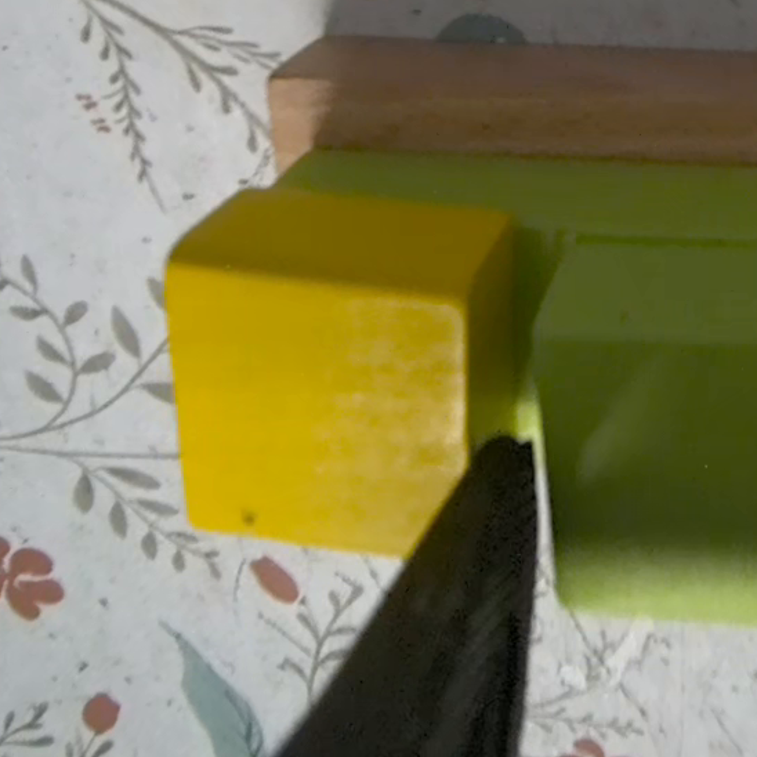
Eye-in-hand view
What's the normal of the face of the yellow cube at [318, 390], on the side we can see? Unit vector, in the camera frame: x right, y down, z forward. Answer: (-0.39, 0.58, -0.72)
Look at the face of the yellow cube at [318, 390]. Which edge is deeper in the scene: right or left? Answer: Left.
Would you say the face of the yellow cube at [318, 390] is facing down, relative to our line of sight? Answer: Yes.
